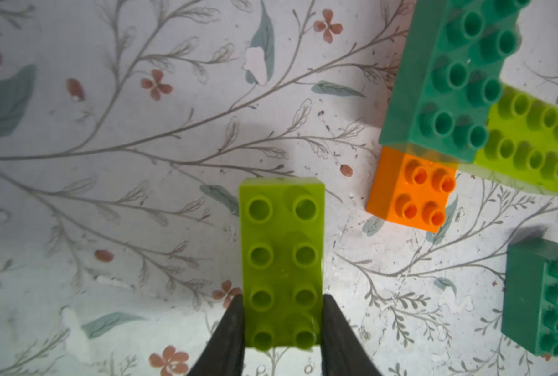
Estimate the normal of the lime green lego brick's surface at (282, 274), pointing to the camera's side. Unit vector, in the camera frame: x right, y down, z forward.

x=0.00, y=0.11, z=-0.99

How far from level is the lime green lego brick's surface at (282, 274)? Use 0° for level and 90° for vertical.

7 deg

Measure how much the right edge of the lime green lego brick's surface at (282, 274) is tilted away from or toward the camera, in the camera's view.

1 deg away

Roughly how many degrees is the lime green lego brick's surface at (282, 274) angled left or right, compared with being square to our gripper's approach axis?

2 deg right

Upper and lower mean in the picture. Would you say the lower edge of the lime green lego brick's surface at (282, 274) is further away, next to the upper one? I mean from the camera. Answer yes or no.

yes

